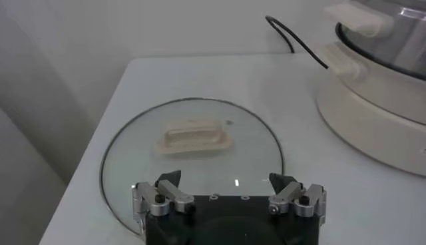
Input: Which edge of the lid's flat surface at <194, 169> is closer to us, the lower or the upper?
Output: Lower
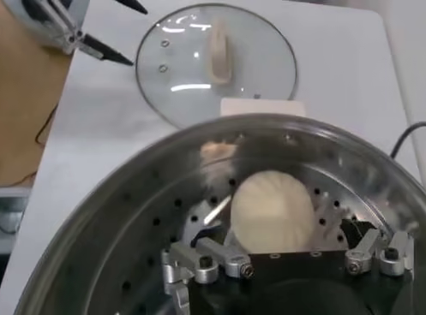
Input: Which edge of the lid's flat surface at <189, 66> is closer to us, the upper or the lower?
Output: Lower
